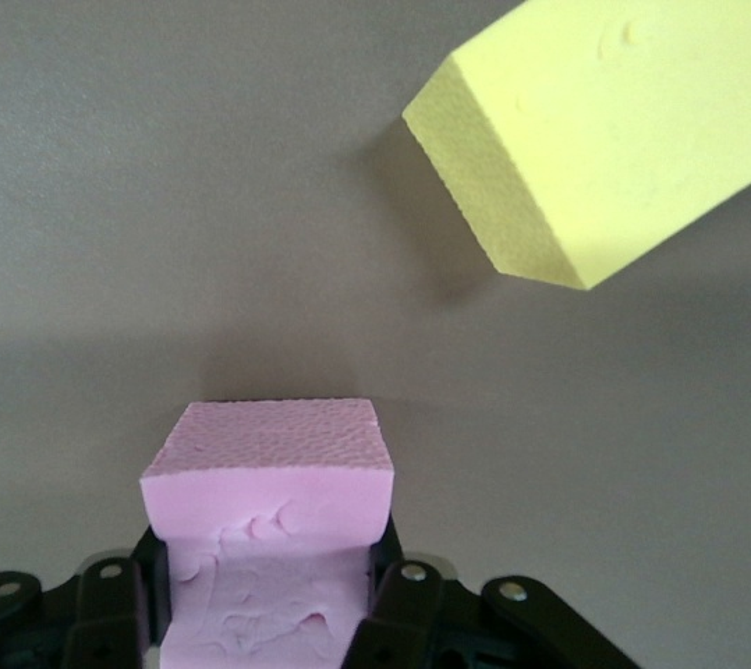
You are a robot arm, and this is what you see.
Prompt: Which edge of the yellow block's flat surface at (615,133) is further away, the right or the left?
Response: right

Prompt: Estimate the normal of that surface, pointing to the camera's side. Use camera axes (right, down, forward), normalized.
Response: x=0.12, y=0.19, z=-0.97

